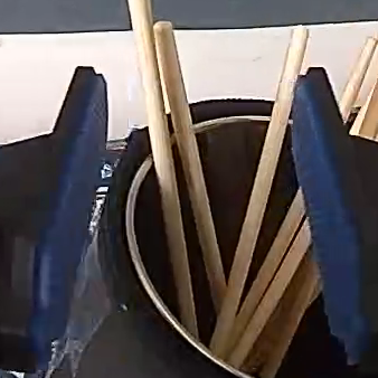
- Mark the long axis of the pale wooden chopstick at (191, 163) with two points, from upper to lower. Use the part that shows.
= (160, 20) and (223, 305)
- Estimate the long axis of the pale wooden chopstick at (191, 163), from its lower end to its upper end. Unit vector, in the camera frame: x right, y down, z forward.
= x=-0.19, y=-0.86, z=-0.48
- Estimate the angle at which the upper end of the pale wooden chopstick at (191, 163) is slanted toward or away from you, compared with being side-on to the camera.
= toward by 28°
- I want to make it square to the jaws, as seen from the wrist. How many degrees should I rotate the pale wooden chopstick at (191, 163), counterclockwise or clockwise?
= turn it CW by 11°
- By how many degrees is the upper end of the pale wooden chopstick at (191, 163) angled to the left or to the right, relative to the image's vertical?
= left by 13°
